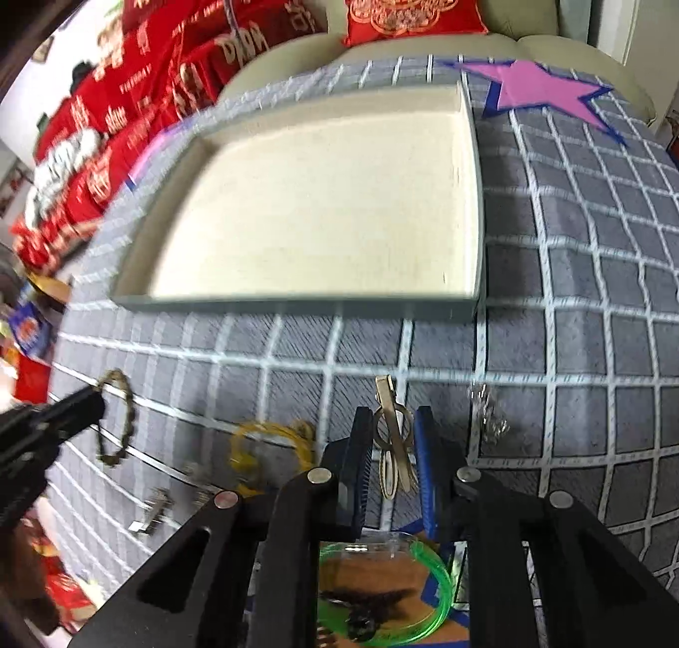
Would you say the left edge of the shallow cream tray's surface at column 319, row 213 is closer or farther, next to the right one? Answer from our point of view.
Farther.
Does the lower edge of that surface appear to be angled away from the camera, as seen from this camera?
No.
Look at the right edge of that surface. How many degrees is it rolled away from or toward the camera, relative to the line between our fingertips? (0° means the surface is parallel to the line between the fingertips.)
9° toward.
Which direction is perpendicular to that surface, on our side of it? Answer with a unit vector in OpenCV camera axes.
x=-0.30, y=-0.33, z=-0.90
